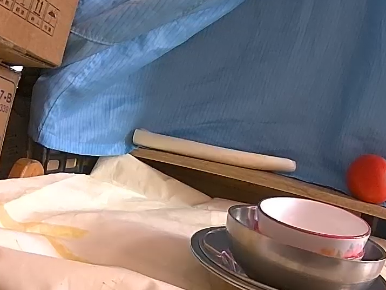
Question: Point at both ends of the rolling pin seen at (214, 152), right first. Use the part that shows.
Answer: (295, 170) and (132, 138)

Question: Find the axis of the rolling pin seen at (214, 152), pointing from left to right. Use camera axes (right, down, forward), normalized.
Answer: [0.98, 0.19, 0.04]

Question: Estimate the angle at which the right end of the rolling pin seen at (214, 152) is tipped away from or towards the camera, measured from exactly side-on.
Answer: Away by 6 degrees

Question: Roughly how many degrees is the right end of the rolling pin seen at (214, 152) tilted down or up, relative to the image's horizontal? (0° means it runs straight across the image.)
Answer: Down by 11 degrees

